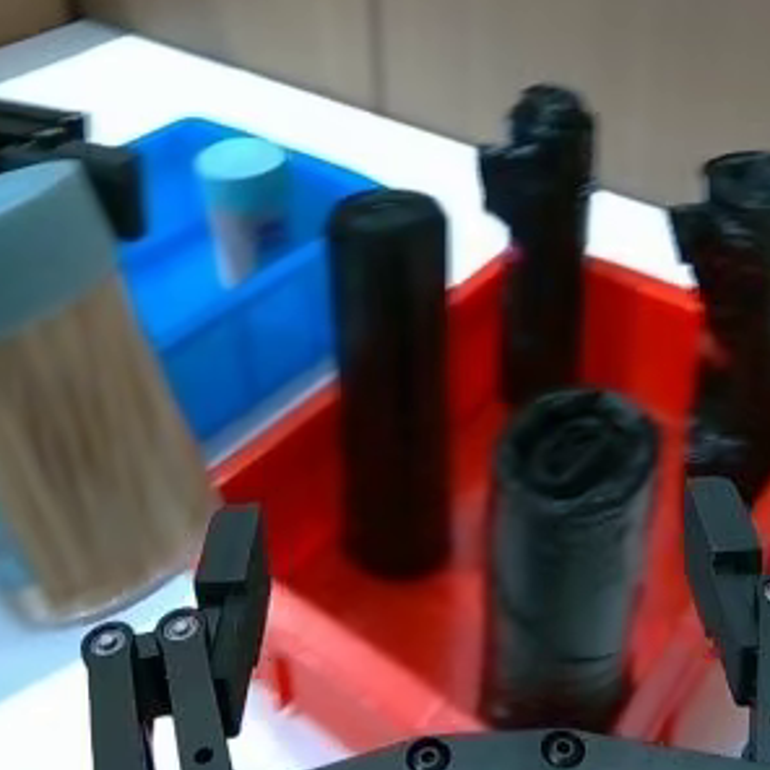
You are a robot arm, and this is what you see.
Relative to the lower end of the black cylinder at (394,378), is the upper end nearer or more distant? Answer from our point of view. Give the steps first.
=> Ends: upper (389,190); lower (399,577)
Axis, lower to upper (right, down, forward): x=-0.03, y=-0.79, z=-0.61
Result: nearer
